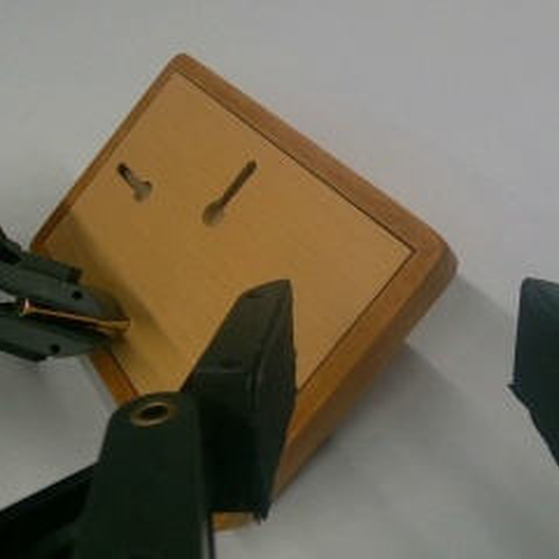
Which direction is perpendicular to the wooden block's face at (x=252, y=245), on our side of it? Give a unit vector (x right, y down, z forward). x=-0.55, y=-0.23, z=-0.81
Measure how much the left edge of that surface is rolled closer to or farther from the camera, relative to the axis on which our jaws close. farther by 25°
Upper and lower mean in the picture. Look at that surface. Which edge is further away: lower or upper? upper
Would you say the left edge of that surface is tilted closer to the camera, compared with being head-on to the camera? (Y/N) N
